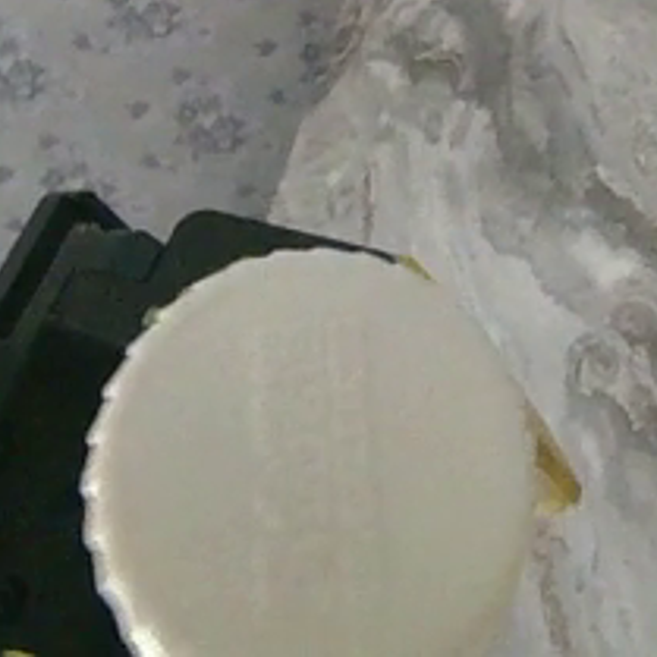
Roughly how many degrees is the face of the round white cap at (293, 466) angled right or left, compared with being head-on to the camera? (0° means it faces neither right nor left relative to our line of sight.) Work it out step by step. Normal (right, down, forward): (-0.03, -0.38, -0.92)
Result: Left by 3 degrees
